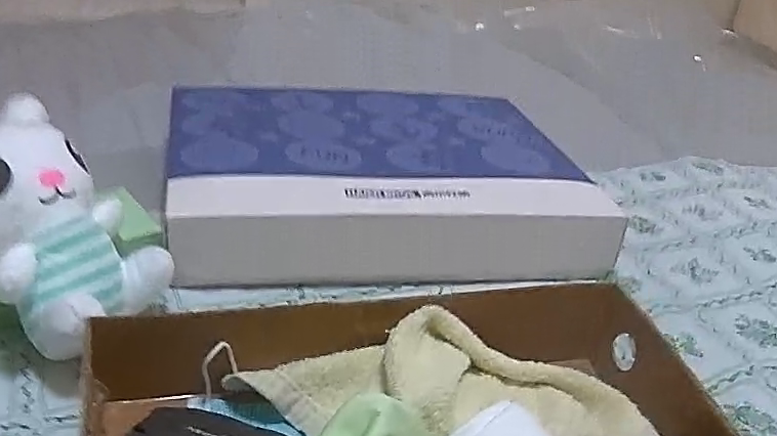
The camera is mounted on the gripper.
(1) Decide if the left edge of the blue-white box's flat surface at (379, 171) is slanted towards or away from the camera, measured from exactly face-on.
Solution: Towards
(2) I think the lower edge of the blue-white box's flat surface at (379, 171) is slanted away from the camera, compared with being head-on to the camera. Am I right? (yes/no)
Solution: No
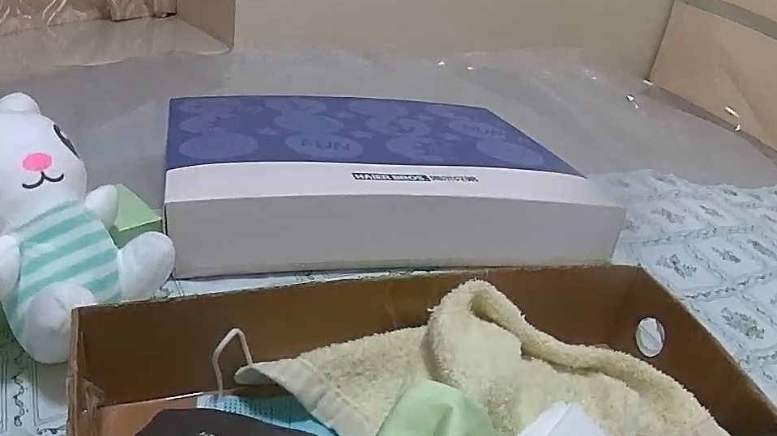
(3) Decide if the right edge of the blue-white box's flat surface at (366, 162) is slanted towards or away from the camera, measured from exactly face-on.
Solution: Away
